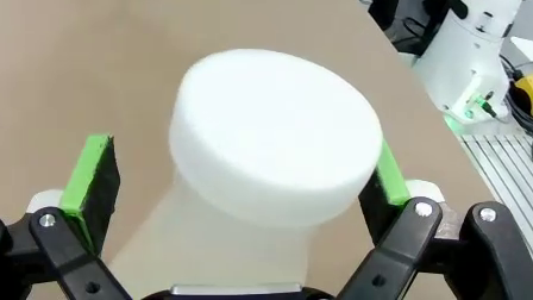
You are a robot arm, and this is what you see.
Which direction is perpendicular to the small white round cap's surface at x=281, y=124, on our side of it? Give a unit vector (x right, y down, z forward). [0.28, -0.67, -0.69]
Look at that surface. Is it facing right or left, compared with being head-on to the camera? right
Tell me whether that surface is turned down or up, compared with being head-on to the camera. up
